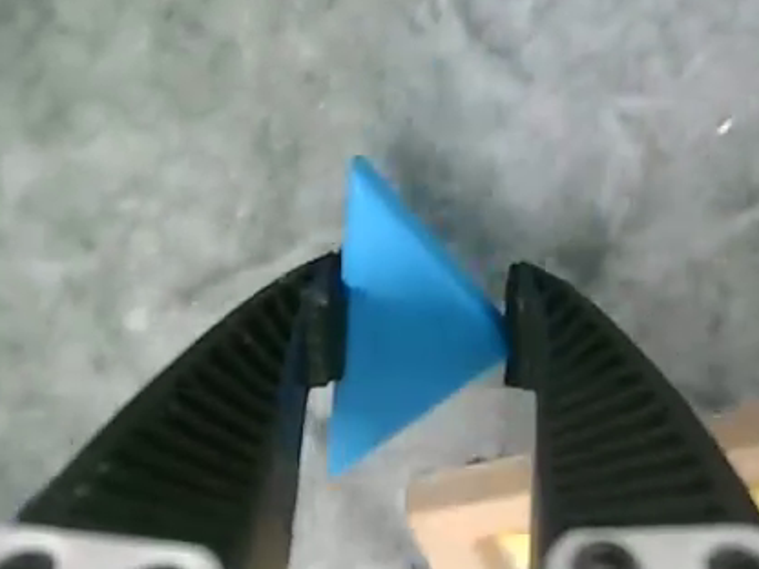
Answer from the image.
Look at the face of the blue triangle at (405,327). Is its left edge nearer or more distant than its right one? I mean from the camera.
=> more distant
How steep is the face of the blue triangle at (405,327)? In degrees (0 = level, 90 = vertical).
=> 11 degrees
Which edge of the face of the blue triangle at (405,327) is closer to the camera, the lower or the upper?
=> upper
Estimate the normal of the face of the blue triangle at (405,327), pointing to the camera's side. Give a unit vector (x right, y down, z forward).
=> x=-0.15, y=0.43, z=-0.89
